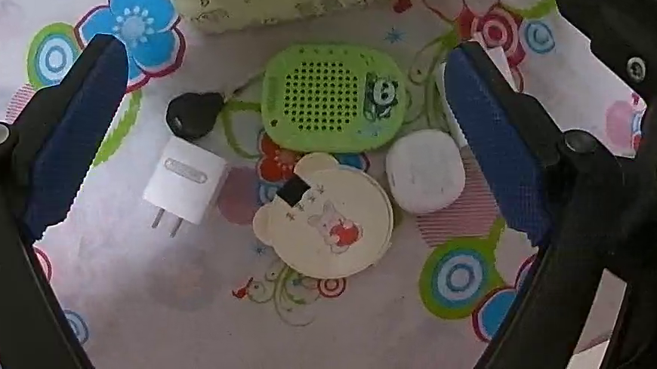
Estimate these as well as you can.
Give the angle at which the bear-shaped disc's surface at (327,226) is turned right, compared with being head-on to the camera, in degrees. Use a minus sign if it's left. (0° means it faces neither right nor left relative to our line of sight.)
2

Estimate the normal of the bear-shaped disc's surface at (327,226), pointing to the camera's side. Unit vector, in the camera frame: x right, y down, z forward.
(0.04, -0.03, -1.00)

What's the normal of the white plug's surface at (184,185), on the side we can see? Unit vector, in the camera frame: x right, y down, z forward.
(0.05, -0.05, -1.00)

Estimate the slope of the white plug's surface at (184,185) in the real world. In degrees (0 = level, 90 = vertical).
1 deg

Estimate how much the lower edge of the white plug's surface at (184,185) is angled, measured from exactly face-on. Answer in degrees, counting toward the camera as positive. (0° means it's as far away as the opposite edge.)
3

